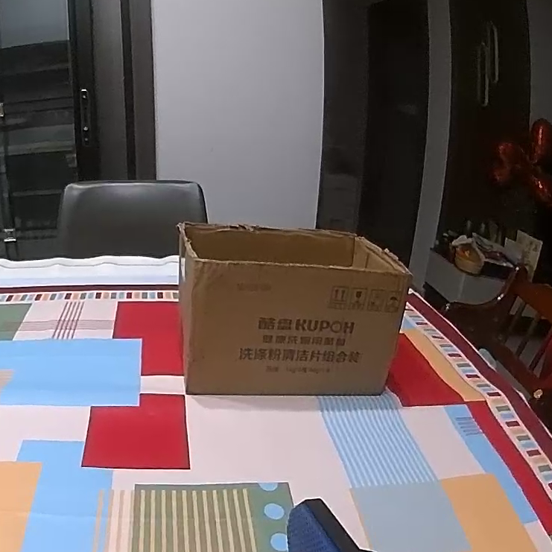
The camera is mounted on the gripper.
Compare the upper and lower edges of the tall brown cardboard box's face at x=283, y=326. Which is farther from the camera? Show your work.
Normal (right, down, forward): x=0.23, y=0.36, z=-0.91
Result: The lower edge
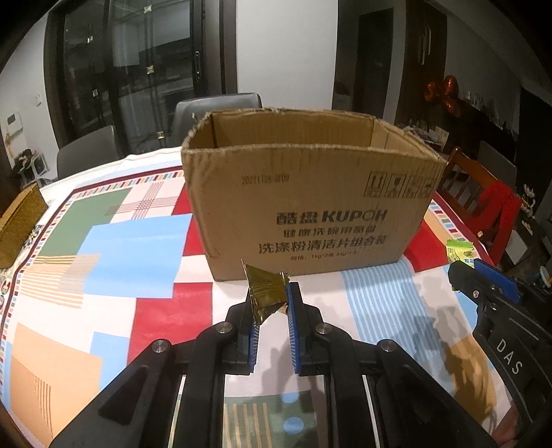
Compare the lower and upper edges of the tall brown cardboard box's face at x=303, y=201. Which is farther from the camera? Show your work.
Normal (right, down, forward): x=0.11, y=0.66, z=-0.74
Result: The lower edge
